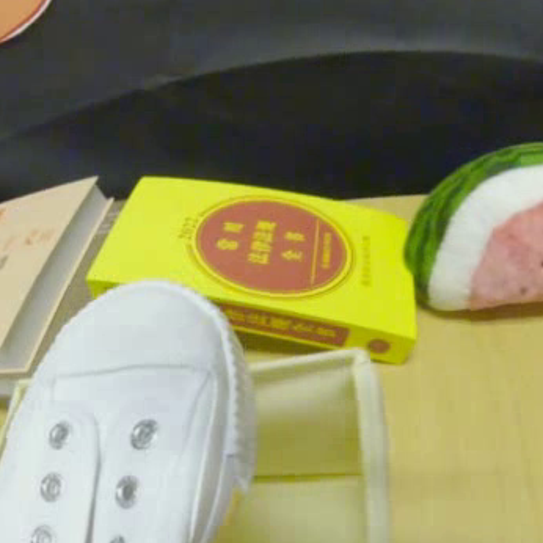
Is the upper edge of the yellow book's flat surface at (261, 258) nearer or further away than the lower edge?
further away
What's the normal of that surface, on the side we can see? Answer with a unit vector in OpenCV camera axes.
x=0.09, y=-0.68, z=-0.73
